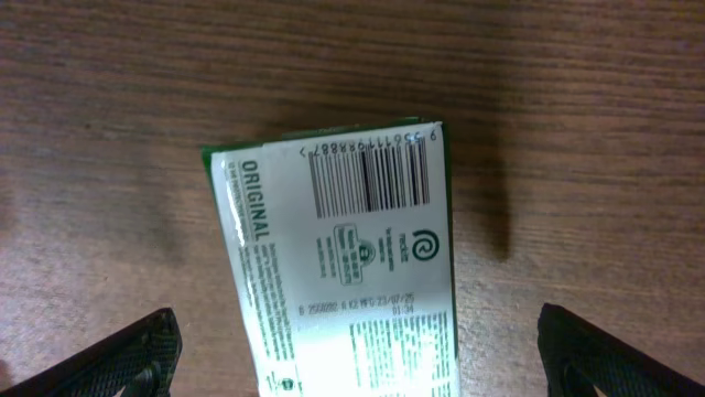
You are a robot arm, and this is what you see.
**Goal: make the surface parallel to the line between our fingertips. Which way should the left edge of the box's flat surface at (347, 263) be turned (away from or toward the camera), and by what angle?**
Turn it away from the camera by 2 degrees.

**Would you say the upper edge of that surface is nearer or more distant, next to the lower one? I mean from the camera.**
Nearer.

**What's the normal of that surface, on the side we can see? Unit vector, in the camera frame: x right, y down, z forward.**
[0.03, 0.24, -0.97]

